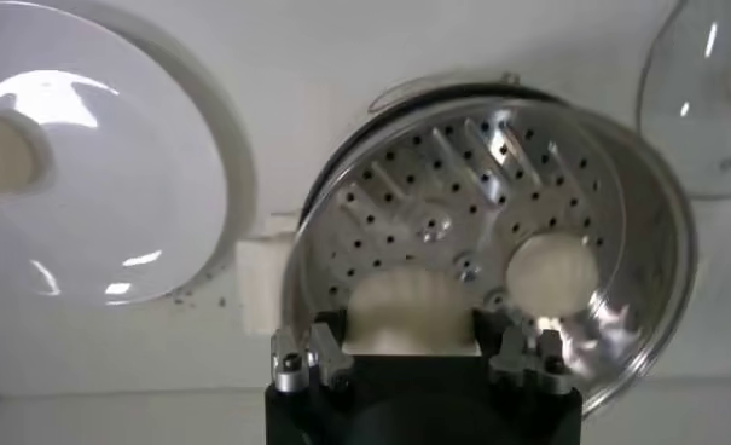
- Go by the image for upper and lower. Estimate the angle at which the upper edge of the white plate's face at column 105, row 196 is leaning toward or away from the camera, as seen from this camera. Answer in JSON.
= {"direction": "toward", "degrees": 25}
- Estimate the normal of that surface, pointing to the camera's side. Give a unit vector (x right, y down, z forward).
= (0.00, 0.41, -0.91)
